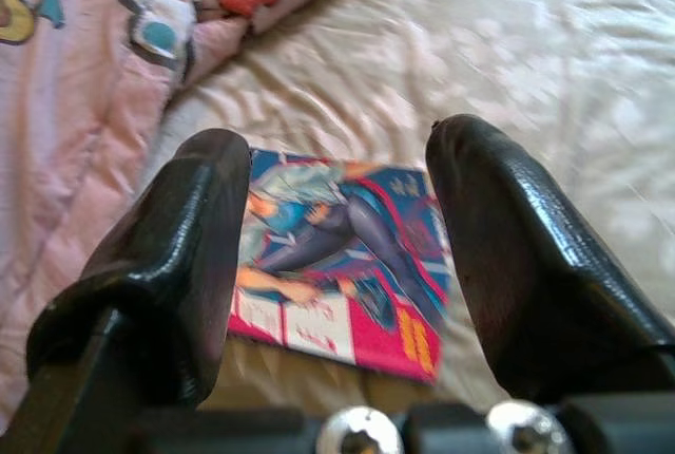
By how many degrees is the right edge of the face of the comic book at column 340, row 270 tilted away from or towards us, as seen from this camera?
4° towards us.
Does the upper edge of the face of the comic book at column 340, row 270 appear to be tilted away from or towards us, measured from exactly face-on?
Away from us.
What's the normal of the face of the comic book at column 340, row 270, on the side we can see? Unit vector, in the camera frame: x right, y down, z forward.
x=-0.07, y=-0.46, z=-0.88
